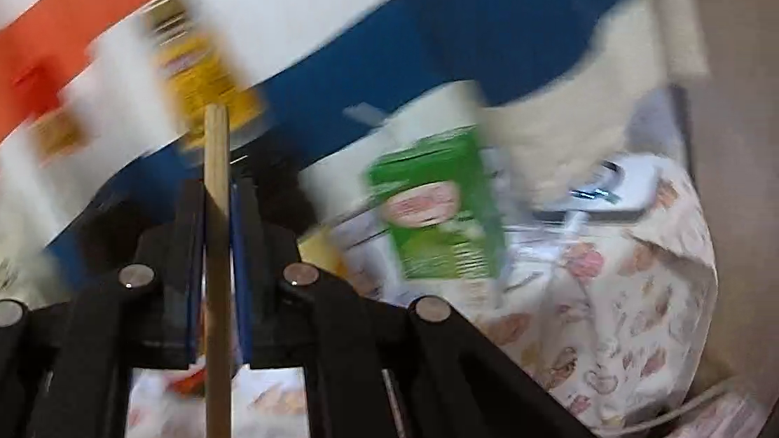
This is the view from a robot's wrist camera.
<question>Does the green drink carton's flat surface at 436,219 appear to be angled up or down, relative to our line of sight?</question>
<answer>down</answer>
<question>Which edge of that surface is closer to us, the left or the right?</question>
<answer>right</answer>
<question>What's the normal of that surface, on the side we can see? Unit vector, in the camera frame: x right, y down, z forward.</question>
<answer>[-0.41, 0.54, -0.74]</answer>
